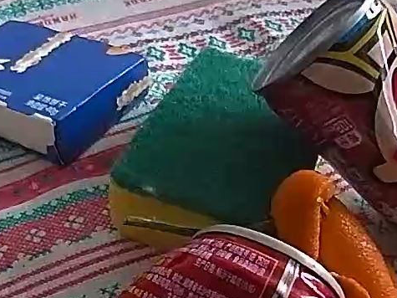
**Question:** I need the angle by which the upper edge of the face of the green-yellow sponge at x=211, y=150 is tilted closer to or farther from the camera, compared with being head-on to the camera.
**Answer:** 48 degrees farther

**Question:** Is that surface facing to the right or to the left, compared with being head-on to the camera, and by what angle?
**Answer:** 3 degrees right

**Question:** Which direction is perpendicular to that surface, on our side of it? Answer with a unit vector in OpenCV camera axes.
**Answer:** [0.02, -0.74, -0.67]

